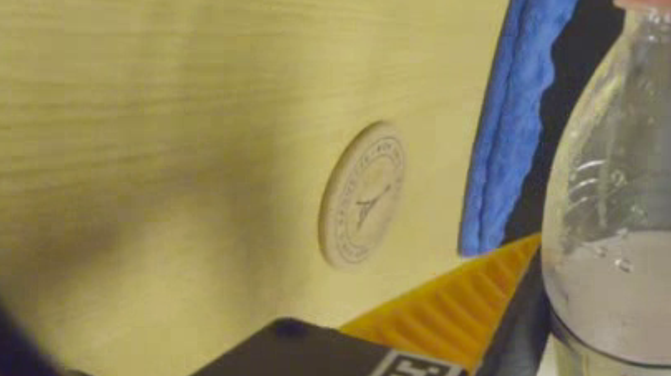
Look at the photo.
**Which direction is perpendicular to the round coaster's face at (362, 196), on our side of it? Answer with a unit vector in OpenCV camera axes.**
[0.84, 0.31, -0.44]

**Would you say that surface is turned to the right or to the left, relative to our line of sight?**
right

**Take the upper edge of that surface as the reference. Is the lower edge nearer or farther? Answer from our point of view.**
farther

